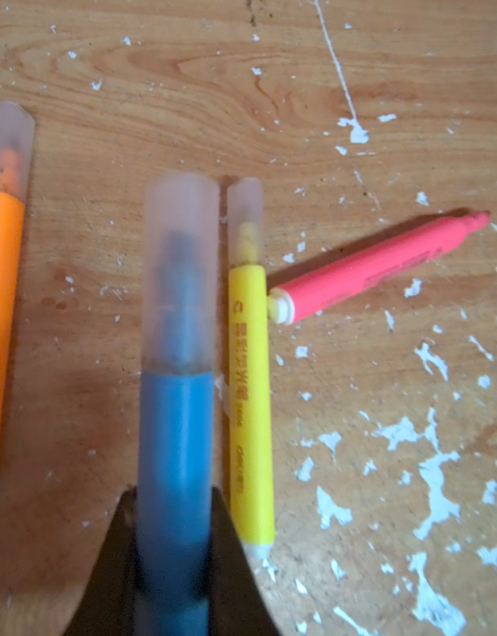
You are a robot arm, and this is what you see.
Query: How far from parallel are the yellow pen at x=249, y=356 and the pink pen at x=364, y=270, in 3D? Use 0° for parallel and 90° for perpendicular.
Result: 66°
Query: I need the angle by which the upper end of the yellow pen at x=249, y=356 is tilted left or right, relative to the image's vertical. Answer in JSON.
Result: {"direction": "left", "degrees": 2}
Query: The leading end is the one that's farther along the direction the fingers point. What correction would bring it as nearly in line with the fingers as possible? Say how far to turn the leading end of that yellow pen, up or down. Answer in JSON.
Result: {"turn": "down", "degrees": 52}
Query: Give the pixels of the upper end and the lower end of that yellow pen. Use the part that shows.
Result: x=244, y=178 and x=255, y=558
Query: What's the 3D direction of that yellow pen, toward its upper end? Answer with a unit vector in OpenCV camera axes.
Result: (-0.03, -0.98, 0.17)
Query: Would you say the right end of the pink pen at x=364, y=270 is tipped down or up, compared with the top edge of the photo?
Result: Up
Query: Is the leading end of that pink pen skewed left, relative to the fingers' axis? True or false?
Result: False
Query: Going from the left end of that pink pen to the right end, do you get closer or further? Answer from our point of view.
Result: Further
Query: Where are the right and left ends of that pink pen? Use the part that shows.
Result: x=489, y=213 and x=268, y=314
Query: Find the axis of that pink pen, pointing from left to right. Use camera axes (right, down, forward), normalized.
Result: (0.83, -0.37, 0.42)
